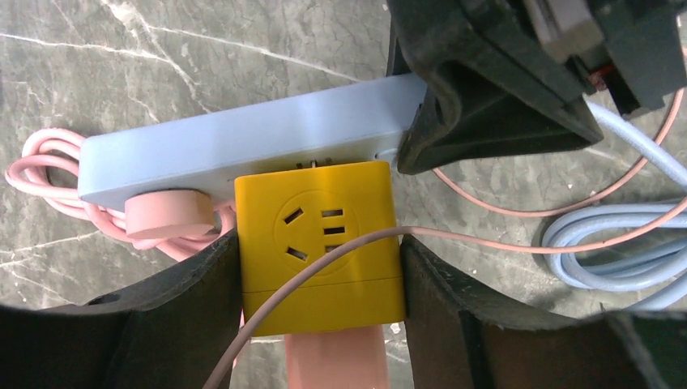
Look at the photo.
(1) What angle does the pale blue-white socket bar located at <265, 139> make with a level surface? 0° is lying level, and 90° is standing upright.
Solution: 9 degrees
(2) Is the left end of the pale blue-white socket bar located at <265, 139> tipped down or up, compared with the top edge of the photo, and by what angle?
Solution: down by 10 degrees
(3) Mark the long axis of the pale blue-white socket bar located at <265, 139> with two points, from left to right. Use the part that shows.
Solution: <72, 175> and <429, 109>
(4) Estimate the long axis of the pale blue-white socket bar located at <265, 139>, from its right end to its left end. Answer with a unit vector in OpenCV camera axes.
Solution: x=-0.98, y=0.18, z=-0.03
